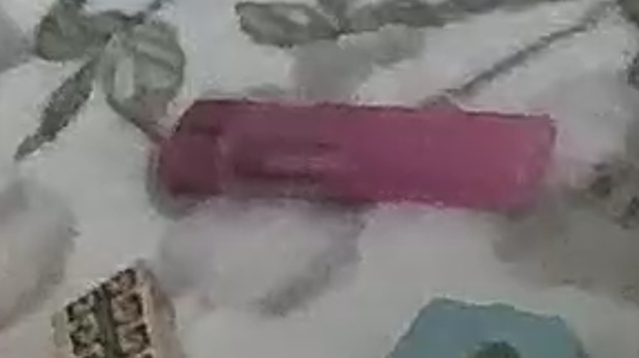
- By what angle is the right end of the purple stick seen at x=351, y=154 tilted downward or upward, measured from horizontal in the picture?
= 2 deg down.
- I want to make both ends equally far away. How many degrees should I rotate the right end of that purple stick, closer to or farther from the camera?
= Turn it 23 deg farther from the camera.
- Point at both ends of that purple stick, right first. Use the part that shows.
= x=554, y=165 and x=151, y=152
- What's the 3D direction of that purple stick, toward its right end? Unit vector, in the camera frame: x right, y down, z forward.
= [0.91, 0.08, -0.40]
